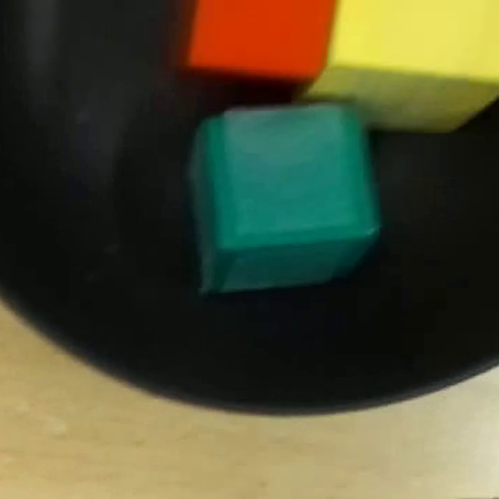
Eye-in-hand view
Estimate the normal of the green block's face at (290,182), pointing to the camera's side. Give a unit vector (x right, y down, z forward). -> x=0.19, y=-0.24, z=-0.95
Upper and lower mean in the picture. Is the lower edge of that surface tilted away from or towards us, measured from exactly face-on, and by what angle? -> 18° towards us
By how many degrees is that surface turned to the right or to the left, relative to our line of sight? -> 14° to the right
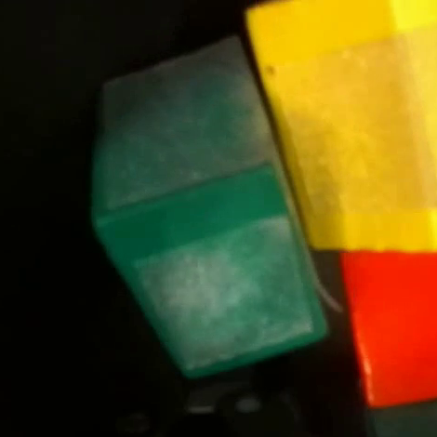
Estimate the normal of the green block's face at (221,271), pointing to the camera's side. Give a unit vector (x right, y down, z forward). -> x=0.05, y=0.46, z=-0.88
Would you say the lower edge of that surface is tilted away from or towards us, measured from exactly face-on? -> Away from us
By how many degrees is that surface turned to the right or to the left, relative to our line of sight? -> 4° to the right
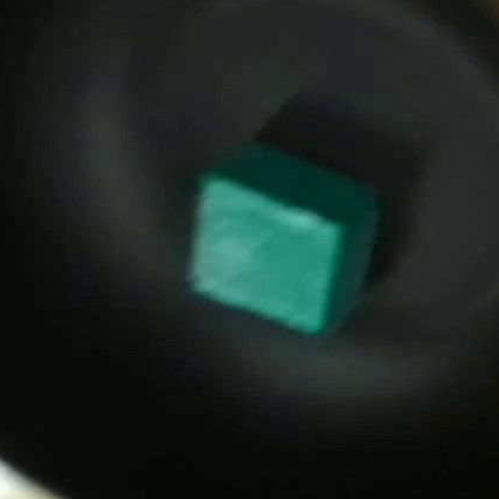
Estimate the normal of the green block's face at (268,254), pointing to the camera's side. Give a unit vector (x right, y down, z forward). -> x=-0.46, y=0.40, z=-0.80
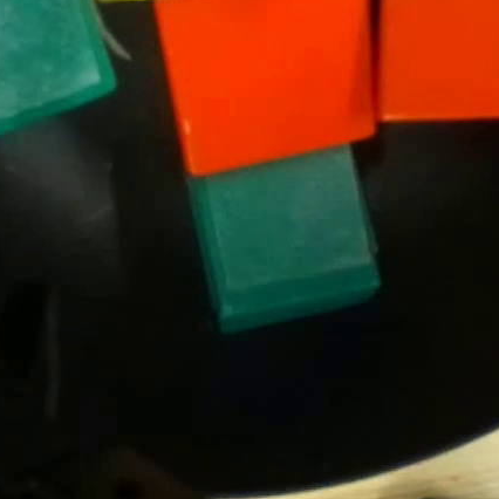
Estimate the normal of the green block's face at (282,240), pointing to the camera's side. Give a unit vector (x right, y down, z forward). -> x=0.10, y=0.26, z=-0.96
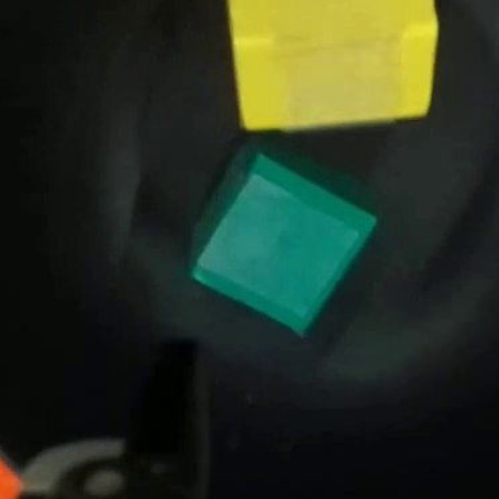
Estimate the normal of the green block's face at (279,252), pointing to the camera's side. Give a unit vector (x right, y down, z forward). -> x=-0.03, y=0.39, z=-0.92
